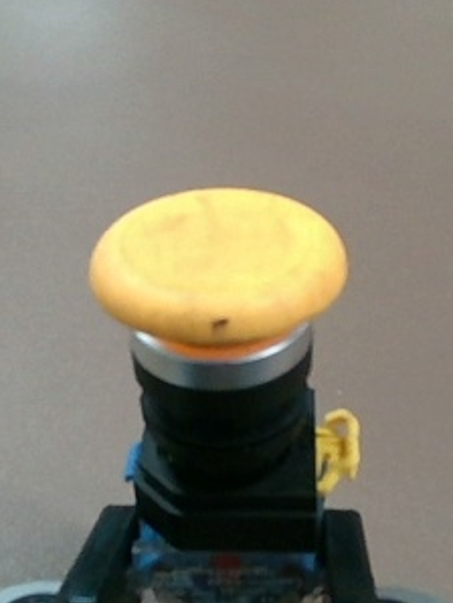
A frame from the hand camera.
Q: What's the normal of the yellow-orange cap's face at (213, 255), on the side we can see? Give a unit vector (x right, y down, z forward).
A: (-0.04, -0.80, -0.60)
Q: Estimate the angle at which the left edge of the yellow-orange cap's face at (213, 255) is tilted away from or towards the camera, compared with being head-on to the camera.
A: 5 deg away
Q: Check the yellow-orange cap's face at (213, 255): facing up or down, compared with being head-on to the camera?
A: up
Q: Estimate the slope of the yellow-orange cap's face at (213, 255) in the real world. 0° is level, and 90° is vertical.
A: 2 deg
